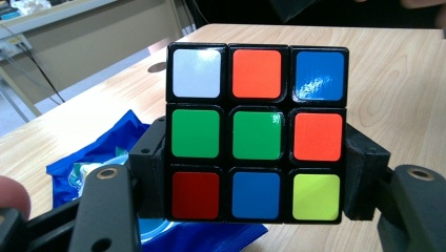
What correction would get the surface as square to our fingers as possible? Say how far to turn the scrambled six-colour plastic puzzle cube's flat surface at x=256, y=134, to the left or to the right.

Turn it 2° to the right

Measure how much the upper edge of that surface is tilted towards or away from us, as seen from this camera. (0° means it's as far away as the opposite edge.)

4° towards us

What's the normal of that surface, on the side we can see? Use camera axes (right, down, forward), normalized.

x=-0.04, y=0.03, z=-1.00

